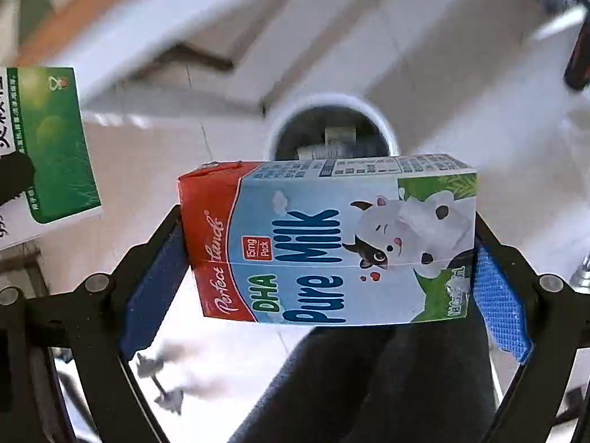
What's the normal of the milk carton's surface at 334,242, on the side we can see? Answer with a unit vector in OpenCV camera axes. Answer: [-0.18, 0.32, -0.93]
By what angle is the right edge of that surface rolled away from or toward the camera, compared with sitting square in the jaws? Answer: 6° toward
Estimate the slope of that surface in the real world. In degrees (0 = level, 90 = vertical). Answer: 10°
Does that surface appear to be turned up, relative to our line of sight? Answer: nope
